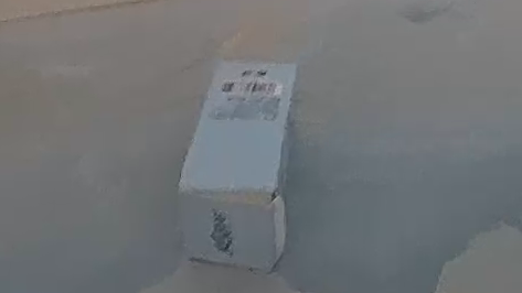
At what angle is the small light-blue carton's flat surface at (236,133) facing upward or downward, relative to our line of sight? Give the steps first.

Normal (right, down, forward): x=-0.07, y=-0.77, z=-0.63
Result: Upward by 52 deg

